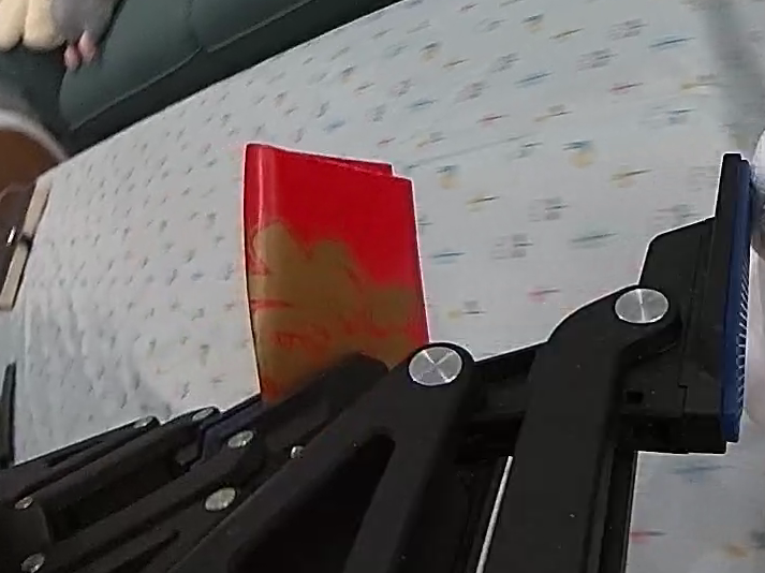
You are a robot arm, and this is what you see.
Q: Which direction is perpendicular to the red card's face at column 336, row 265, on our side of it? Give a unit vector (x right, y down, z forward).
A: x=0.54, y=0.05, z=-0.84
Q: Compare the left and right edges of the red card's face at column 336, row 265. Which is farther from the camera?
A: The right edge.
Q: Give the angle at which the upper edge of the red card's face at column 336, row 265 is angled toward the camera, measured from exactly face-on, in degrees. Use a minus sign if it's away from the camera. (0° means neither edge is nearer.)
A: 2
